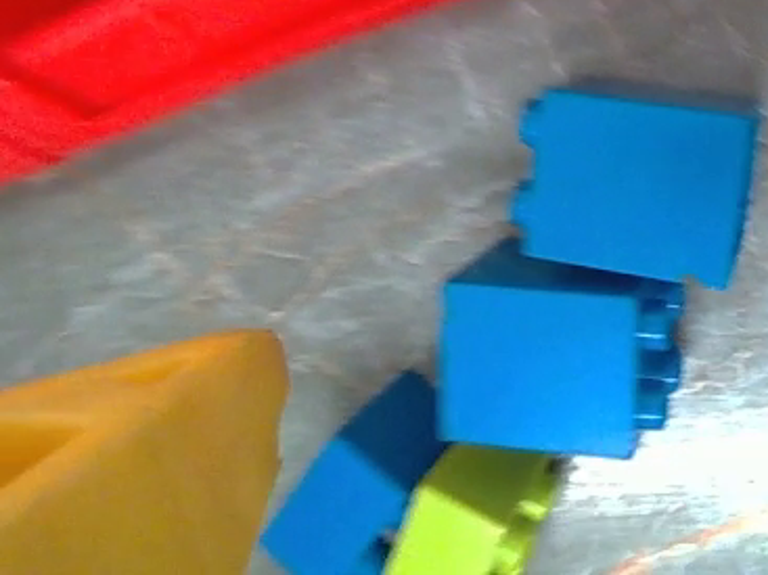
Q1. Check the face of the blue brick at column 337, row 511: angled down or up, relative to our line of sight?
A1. down

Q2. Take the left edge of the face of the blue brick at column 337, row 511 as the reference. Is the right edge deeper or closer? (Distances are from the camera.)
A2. closer

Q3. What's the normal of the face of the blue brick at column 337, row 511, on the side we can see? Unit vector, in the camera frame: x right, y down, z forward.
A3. [-0.49, 0.32, -0.81]

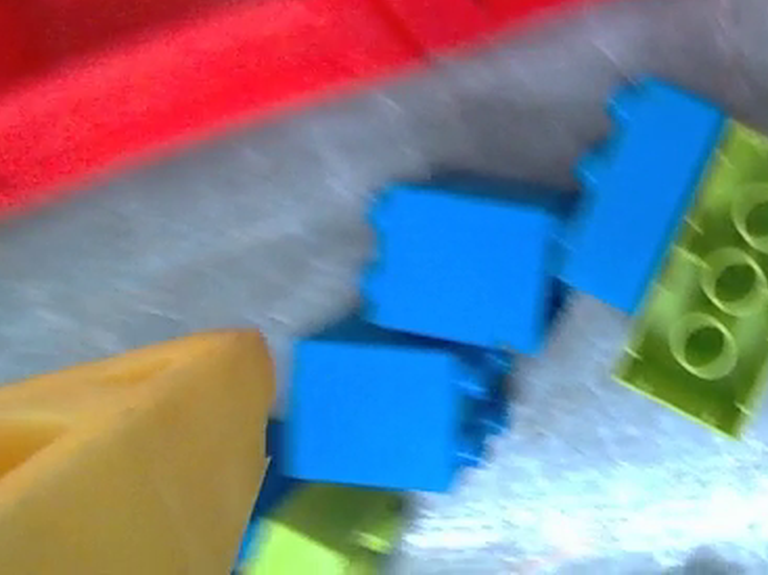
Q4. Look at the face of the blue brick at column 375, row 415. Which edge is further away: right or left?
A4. left

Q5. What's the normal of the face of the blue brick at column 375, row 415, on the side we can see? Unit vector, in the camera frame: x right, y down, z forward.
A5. [-0.42, 0.24, -0.88]

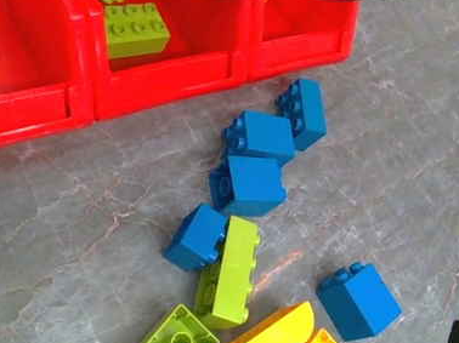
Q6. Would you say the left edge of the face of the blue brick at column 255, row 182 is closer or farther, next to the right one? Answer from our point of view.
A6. closer

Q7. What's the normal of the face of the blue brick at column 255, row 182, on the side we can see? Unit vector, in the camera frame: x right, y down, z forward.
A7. [0.44, -0.41, -0.80]

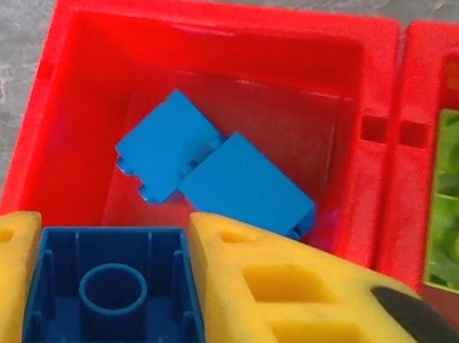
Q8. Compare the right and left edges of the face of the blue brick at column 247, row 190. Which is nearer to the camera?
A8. right

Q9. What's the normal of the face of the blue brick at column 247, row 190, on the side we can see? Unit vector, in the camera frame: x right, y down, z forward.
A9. [-0.18, -0.37, -0.91]

